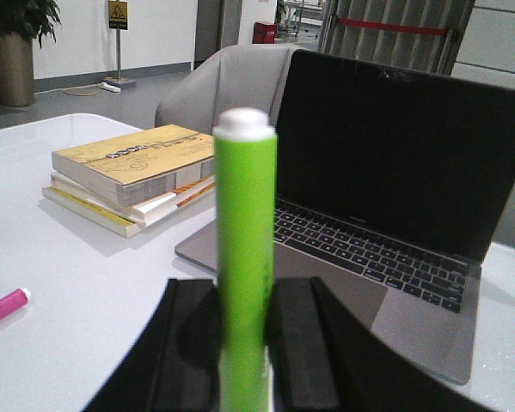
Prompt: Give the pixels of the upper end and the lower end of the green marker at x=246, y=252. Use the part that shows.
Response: x=247, y=108 and x=244, y=411

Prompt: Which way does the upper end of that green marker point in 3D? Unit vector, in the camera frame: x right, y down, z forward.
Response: [0.02, -0.92, -0.40]

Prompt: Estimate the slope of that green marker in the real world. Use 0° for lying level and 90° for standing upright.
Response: 83 degrees.

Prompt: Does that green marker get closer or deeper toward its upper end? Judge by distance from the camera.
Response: Closer.

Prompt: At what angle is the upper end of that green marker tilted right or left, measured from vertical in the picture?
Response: 0 degrees.

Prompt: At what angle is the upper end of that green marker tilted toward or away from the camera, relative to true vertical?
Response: 5 degrees away.

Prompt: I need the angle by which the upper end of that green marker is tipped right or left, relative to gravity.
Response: 5 degrees left.

